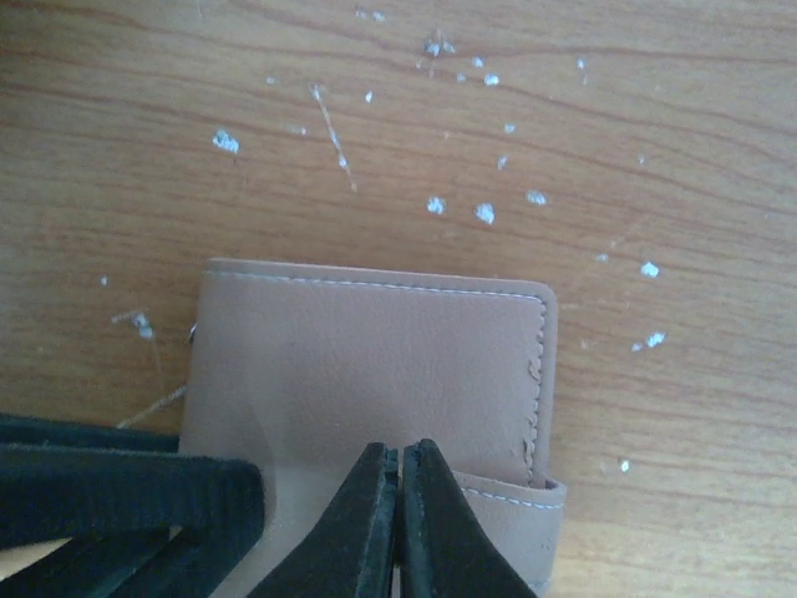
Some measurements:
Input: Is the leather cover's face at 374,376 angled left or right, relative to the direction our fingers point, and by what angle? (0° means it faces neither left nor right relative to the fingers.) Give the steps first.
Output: Normal (right, down, forward): [0.05, -0.01, -1.00]
Fingers: [0.01, -0.47, 0.88]
Result: 5° right
